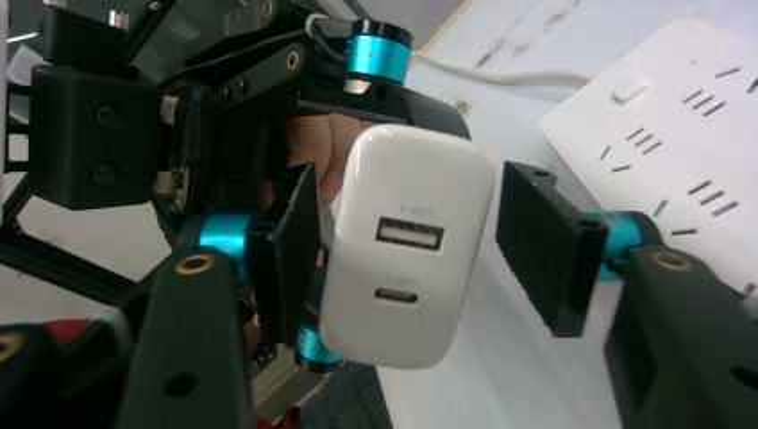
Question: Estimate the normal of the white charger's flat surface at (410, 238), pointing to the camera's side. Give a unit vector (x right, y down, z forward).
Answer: x=0.02, y=0.12, z=-0.99

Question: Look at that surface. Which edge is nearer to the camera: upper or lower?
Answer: The upper edge

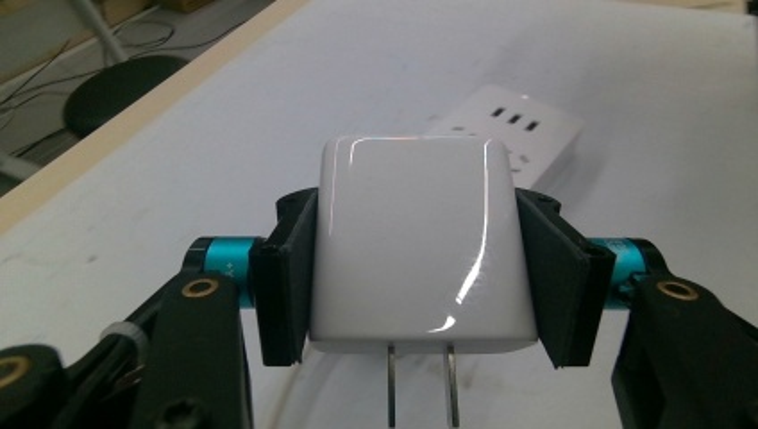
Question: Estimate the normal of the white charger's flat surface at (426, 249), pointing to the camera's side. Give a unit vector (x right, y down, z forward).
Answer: x=-0.05, y=-0.43, z=-0.90

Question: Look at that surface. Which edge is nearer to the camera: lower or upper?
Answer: The lower edge

